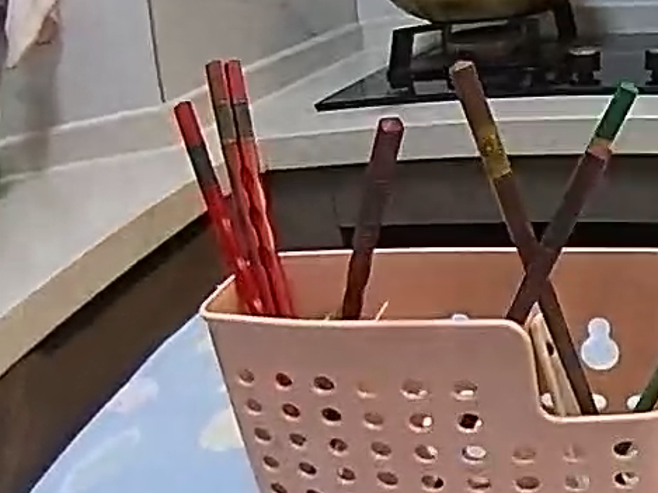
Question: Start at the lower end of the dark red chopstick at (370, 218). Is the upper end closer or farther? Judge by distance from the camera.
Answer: Closer

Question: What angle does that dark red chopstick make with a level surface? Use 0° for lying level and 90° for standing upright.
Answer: 61 degrees

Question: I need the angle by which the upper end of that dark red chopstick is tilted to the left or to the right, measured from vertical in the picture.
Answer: Right by 13 degrees

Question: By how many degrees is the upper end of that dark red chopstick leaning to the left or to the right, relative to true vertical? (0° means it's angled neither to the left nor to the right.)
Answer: Right by 17 degrees

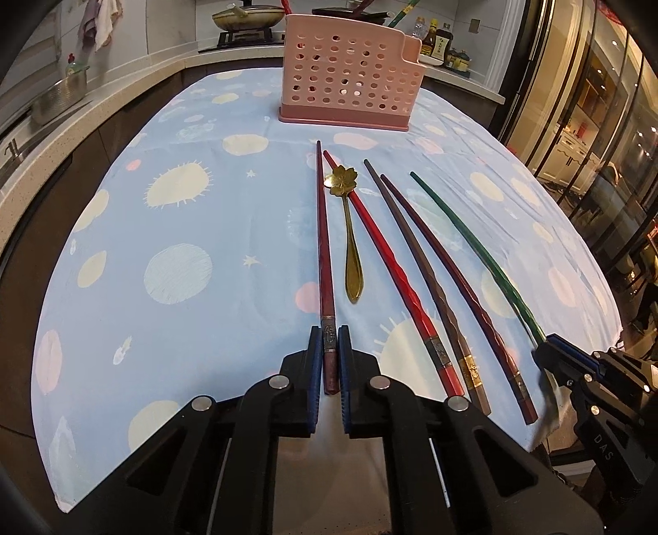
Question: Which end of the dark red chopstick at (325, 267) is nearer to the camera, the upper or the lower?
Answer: Lower

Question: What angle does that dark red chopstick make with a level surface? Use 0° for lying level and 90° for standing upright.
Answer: 1 degree

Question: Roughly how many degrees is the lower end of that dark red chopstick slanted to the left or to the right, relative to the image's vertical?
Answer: Right by 3 degrees

